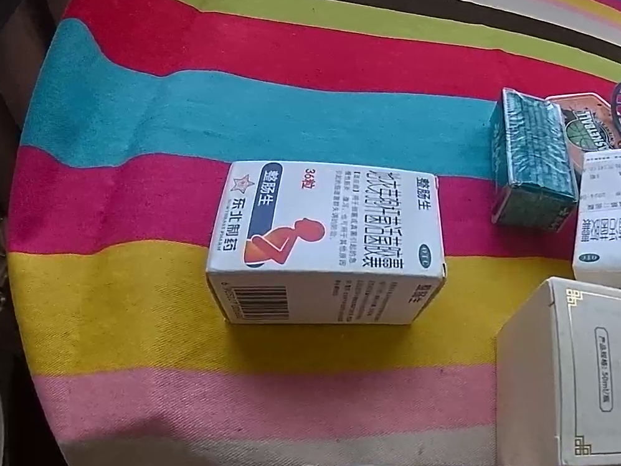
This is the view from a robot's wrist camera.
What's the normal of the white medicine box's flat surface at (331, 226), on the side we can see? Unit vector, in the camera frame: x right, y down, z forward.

[0.02, -0.55, -0.84]

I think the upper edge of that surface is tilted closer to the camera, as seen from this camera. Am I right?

no

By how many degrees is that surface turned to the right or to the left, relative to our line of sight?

5° right

